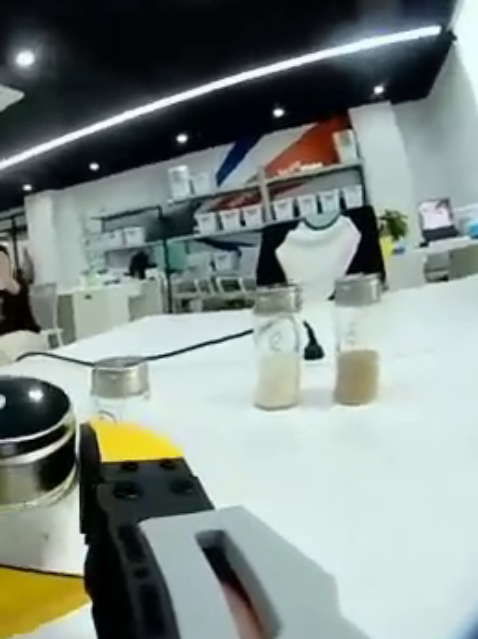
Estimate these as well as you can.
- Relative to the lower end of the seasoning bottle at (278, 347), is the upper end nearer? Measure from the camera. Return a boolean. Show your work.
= Ends: upper (274, 287); lower (278, 408)
Axis, lower to upper (right, down, forward): (-0.11, -0.98, -0.15)
Result: true
